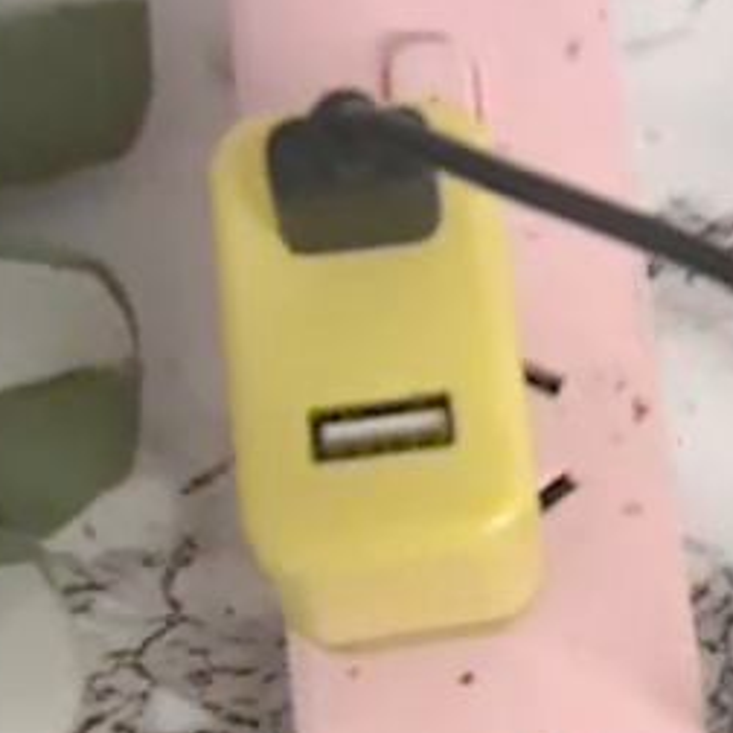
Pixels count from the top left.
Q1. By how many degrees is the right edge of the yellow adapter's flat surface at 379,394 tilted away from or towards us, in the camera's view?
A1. 1° away from us

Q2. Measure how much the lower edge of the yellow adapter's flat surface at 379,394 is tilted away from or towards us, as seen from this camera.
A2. 13° towards us

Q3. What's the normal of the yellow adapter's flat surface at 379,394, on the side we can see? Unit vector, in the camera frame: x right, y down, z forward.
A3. [0.01, -0.24, -0.97]

